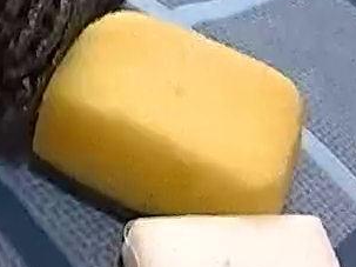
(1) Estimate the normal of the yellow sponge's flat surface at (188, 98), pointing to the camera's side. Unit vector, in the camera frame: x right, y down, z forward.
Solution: [0.26, -0.71, -0.65]
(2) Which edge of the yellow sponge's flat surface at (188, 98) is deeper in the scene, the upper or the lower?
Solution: upper
